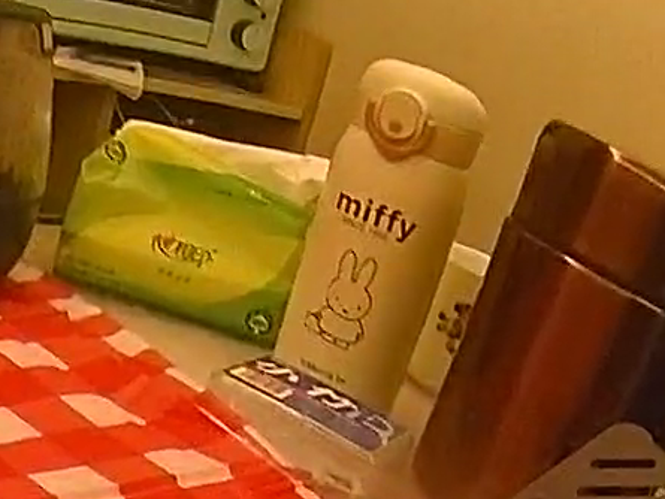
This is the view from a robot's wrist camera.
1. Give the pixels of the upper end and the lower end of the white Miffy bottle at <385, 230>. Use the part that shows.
<426, 69> and <338, 392>
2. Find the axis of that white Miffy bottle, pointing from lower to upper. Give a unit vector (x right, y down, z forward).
(0.28, -0.94, -0.22)
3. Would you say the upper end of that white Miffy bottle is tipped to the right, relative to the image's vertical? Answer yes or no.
Yes.
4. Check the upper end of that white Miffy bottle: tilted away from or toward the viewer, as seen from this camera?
Toward.
